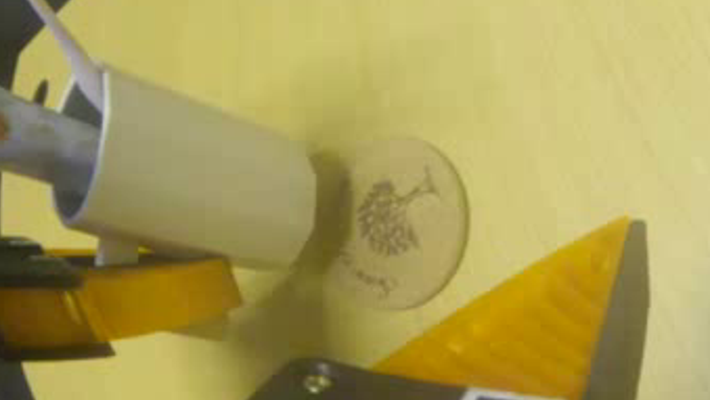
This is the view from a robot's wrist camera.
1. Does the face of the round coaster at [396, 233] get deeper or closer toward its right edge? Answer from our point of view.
closer
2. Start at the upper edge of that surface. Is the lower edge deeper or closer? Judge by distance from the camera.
closer
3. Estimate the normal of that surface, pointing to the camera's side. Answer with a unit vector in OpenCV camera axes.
x=-0.72, y=-0.22, z=-0.66
